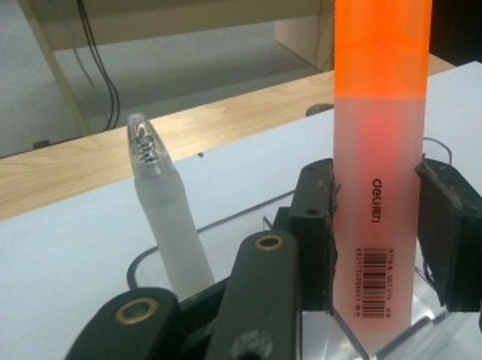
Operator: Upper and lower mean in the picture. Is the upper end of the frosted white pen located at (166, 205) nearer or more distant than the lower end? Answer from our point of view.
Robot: nearer
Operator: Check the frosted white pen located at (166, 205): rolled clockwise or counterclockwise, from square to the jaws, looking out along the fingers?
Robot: counterclockwise
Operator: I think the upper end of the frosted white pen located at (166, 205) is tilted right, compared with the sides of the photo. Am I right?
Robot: no
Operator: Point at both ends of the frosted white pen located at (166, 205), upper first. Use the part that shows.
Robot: (135, 114) and (196, 293)
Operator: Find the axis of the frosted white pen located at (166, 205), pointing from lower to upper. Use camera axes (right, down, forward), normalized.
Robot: x=-0.23, y=-0.94, z=-0.26
